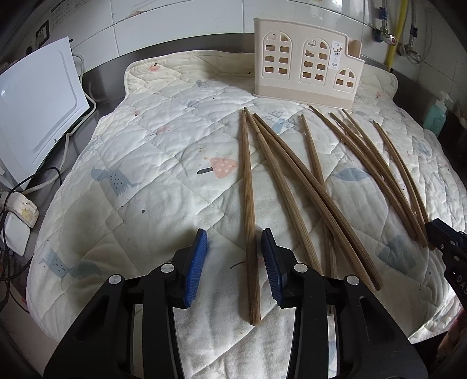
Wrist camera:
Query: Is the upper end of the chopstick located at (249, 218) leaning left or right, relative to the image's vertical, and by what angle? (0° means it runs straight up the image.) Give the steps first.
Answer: Ends: upper (242, 110); lower (253, 325)
Result: Left by 3 degrees
